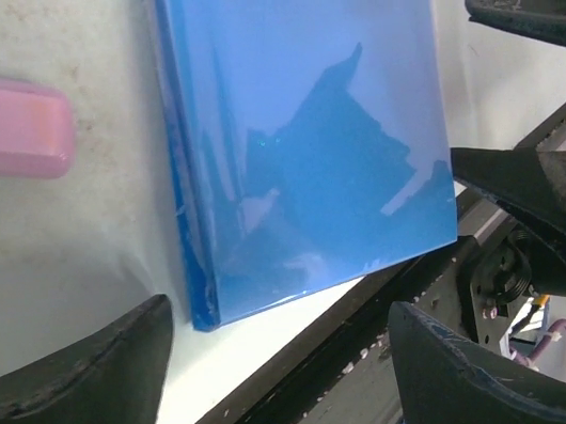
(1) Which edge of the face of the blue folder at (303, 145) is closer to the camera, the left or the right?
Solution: left
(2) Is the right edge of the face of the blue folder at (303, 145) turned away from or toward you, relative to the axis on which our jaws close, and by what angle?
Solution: away by 39°
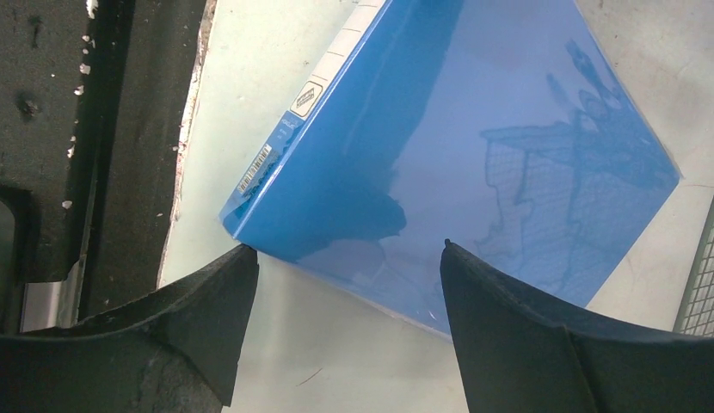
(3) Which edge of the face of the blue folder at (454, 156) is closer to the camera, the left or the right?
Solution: left
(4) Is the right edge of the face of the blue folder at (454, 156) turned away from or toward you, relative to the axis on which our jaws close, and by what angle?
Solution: away by 23°
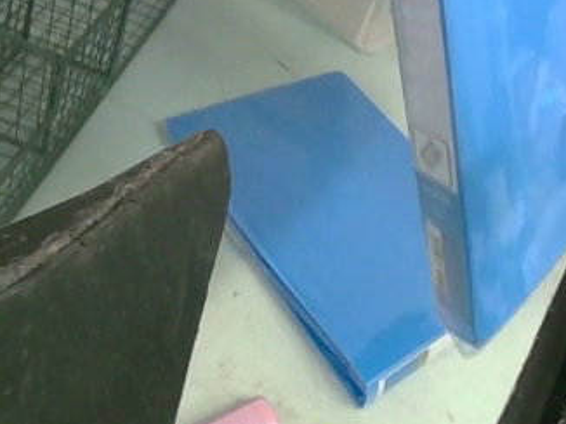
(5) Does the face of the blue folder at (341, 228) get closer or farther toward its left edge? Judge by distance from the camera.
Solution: closer
